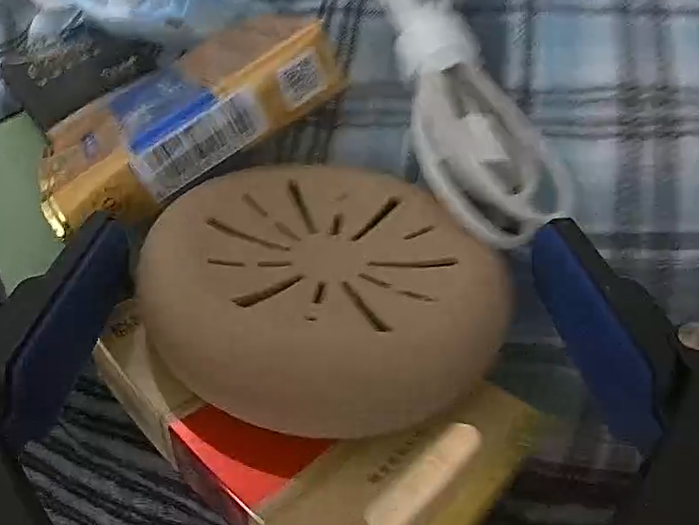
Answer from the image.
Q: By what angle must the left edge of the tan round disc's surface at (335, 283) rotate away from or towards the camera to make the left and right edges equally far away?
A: Turn it 6 degrees away from the camera.
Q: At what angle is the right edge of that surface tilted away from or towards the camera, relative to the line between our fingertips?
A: 4 degrees away from the camera.
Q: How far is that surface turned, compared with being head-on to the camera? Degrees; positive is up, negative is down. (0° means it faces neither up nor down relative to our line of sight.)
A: 42
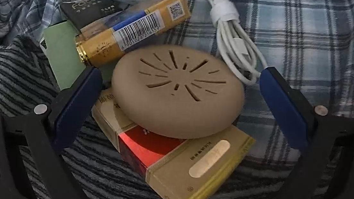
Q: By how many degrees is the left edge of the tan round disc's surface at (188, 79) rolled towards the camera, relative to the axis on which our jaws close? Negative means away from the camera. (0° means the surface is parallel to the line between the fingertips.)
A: 9
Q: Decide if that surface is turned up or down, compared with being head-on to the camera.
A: Up.
